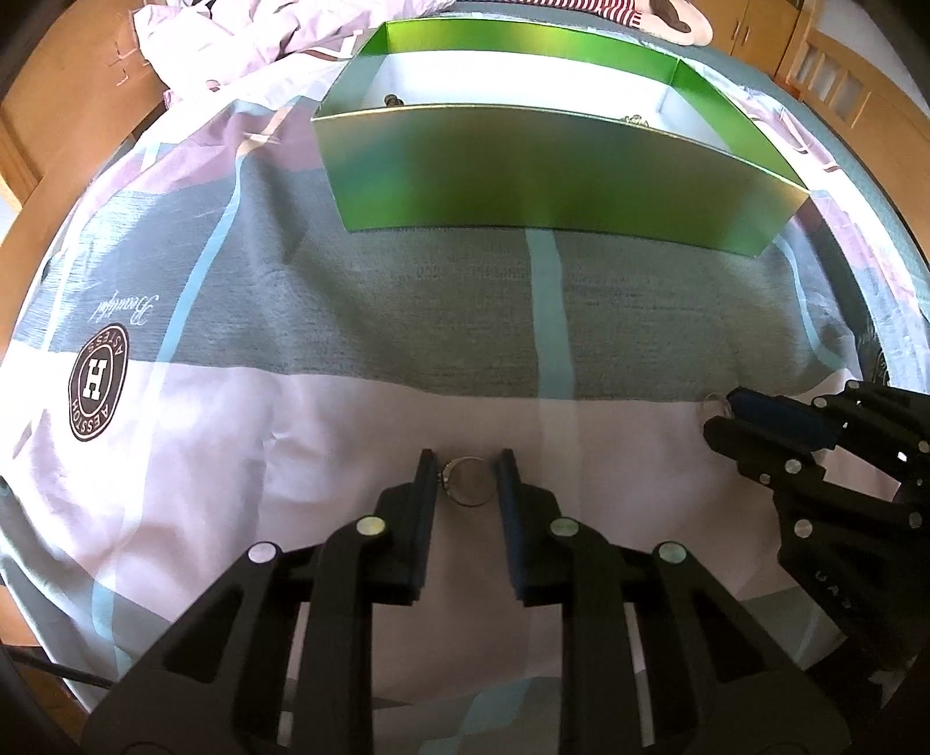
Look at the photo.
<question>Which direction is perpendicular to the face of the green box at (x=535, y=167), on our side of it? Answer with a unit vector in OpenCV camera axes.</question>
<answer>(0.03, 0.94, -0.35)</answer>
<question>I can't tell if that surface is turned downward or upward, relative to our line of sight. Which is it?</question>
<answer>Downward</answer>
